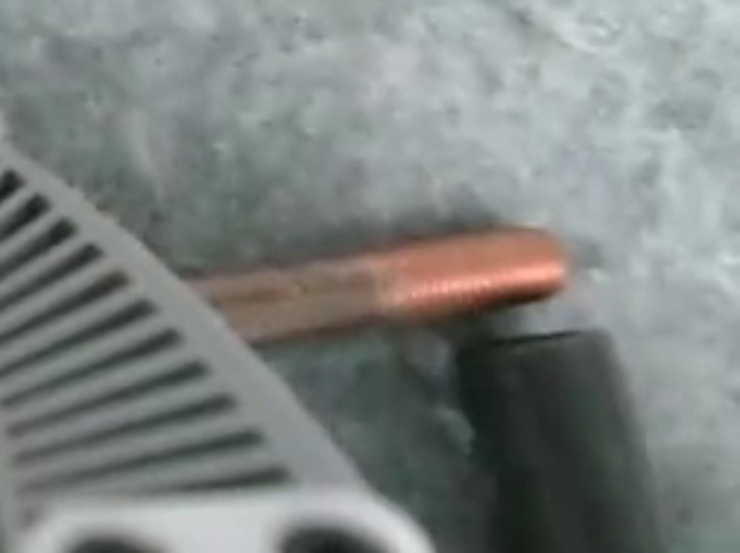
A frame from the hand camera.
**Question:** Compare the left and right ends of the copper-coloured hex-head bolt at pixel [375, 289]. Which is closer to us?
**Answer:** left

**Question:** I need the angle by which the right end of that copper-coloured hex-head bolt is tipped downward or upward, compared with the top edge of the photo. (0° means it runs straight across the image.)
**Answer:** 9 deg up

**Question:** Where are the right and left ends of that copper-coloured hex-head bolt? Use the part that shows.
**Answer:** [567, 258] and [199, 317]

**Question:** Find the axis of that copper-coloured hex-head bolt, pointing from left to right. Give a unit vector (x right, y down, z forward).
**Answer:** [0.85, -0.18, 0.50]

